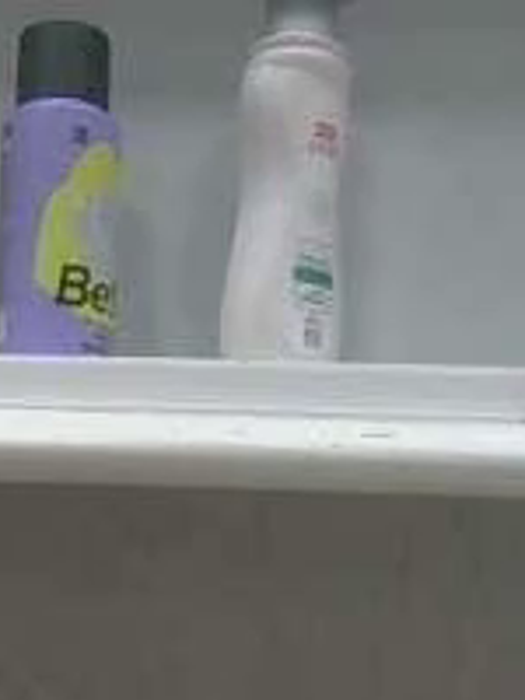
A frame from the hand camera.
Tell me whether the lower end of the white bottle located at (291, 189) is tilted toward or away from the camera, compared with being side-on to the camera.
Toward
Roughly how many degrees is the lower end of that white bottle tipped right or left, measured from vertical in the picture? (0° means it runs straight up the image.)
Left by 4 deg
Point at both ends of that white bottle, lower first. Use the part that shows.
(279, 360) and (304, 1)
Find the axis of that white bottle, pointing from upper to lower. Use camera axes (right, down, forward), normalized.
(-0.05, 0.98, -0.18)
